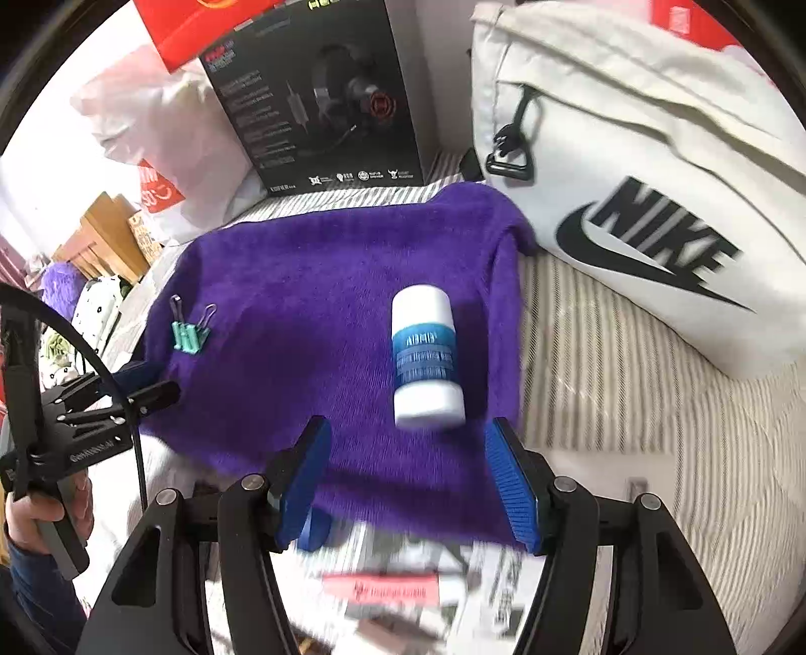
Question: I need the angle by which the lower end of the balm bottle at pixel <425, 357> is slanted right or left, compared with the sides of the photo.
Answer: Right by 4 degrees.

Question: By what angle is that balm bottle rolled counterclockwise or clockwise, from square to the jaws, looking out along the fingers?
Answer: Counterclockwise by 3 degrees.

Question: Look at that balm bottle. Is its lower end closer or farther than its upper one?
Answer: Closer.

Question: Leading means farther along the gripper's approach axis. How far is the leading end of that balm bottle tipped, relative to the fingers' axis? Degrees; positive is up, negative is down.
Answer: 47

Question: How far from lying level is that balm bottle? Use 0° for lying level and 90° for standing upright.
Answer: 1 degree.

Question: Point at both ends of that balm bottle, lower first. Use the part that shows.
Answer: <429, 429> and <420, 284>

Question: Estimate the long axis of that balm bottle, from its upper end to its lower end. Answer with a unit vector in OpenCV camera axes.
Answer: (0.02, 0.86, -0.51)

